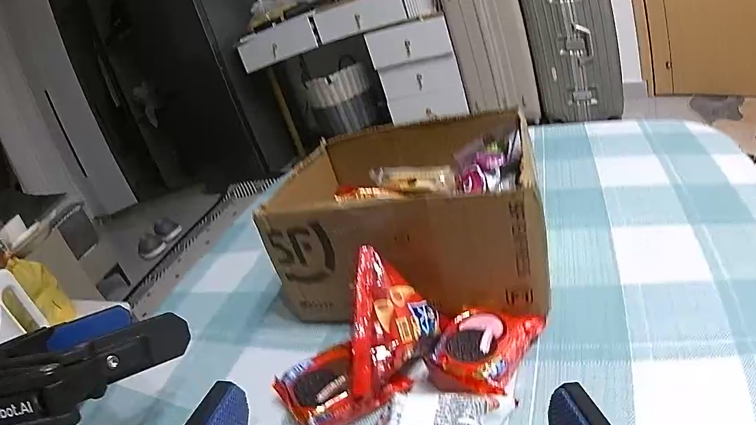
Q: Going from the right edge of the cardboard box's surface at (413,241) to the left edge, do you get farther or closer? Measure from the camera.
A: Farther
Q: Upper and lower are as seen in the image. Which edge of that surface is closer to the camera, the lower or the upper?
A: Upper
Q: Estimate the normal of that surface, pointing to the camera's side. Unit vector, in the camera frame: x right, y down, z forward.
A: (-0.31, 0.51, -0.80)
